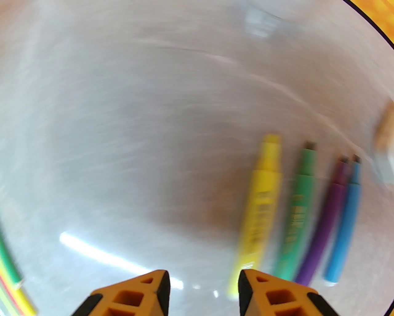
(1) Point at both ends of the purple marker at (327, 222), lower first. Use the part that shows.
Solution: (298, 283) and (345, 157)
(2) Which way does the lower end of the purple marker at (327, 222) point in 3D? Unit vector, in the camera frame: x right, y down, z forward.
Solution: x=-0.41, y=0.90, z=-0.15
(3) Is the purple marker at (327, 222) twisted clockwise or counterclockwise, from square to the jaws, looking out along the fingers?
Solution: Clockwise
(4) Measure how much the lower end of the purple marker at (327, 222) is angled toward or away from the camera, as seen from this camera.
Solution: 6 degrees toward the camera
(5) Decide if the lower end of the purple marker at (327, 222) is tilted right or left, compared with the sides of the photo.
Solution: Left
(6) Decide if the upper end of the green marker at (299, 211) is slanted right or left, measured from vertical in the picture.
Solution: Right
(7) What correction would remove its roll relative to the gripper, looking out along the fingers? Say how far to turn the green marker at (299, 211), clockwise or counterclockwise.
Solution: Turn it 13 degrees counterclockwise
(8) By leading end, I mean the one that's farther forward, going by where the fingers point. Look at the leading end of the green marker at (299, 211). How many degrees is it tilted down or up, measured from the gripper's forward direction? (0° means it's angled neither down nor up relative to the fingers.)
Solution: 59 degrees up
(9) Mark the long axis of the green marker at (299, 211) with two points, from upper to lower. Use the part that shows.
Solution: (309, 142) and (281, 279)
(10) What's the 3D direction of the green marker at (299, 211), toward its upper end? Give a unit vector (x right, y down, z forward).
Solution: x=0.19, y=-0.98, z=0.12
